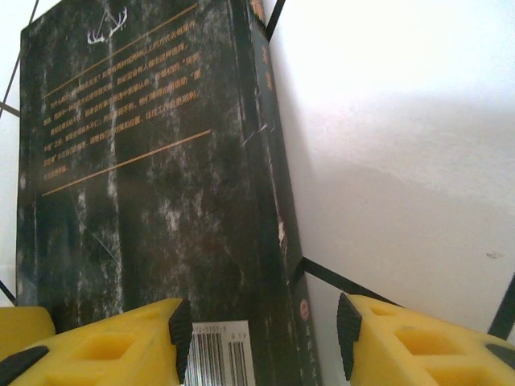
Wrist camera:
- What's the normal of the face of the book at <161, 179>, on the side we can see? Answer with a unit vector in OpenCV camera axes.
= (-0.46, -0.14, -0.88)
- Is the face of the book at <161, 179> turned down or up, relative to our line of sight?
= up
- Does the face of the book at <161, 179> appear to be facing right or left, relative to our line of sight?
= left
